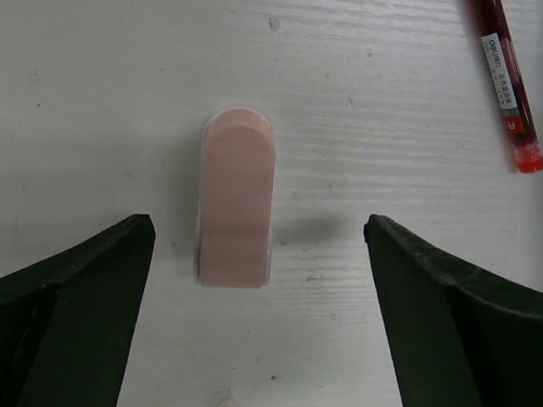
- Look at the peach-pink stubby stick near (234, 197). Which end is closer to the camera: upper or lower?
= upper
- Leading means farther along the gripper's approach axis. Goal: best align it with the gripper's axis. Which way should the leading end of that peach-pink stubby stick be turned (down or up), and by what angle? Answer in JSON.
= {"turn": "down", "degrees": 59}
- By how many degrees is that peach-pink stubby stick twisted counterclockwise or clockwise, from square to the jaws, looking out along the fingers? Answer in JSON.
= {"direction": "clockwise", "degrees": 8}
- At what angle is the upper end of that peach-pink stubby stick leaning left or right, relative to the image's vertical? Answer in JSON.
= {"direction": "right", "degrees": 5}
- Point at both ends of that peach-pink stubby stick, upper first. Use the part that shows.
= (241, 109) and (227, 286)
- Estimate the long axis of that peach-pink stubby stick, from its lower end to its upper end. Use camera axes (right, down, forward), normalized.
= (0.10, -0.91, -0.40)
